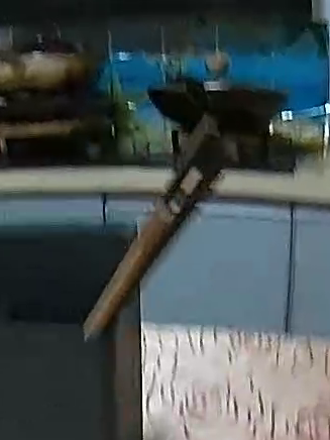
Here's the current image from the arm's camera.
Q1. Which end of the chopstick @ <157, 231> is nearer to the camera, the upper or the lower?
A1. upper

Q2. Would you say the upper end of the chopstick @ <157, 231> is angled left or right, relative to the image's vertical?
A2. right

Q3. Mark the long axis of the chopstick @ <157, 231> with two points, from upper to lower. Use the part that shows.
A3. <226, 126> and <87, 338>

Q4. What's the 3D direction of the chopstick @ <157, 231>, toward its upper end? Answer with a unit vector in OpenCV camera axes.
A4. [0.50, -0.77, -0.39]

